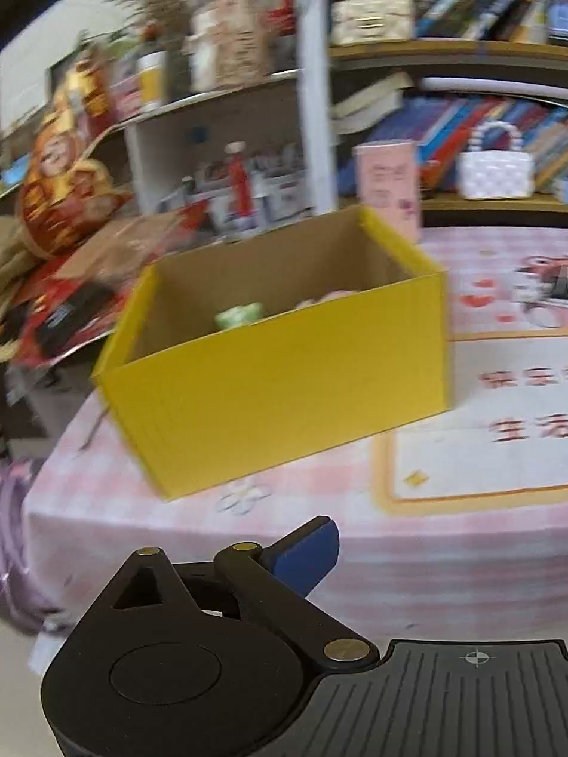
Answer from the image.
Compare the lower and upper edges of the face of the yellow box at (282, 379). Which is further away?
Lower.
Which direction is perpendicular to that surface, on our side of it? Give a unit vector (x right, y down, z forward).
(0.13, 0.54, -0.83)
